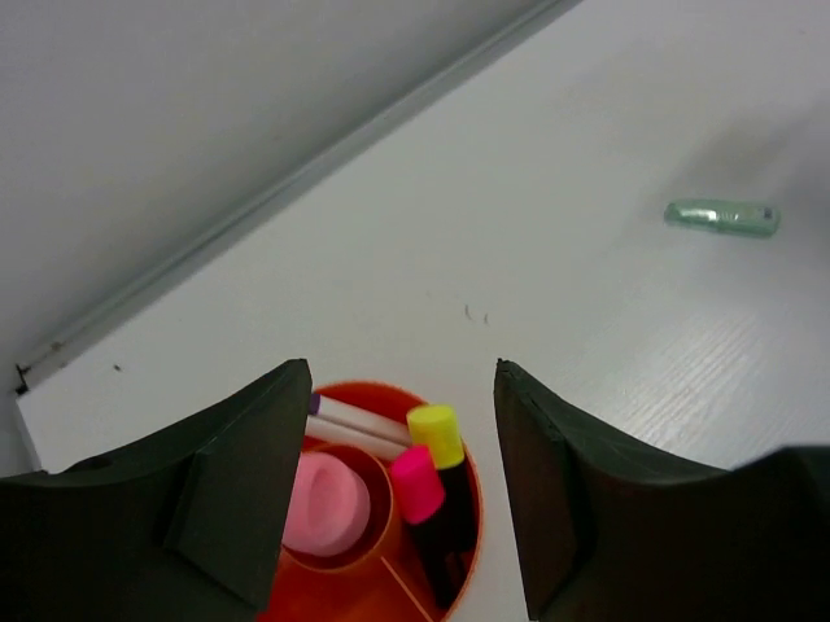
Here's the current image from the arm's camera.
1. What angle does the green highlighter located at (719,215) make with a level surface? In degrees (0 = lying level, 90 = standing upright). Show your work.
Ends: right (779,222); left (665,209)
Axis, left to right (right, down, forward): (0.92, 0.18, -0.34)
Up: (-0.16, -0.48, -0.86)
Result: 3 degrees.
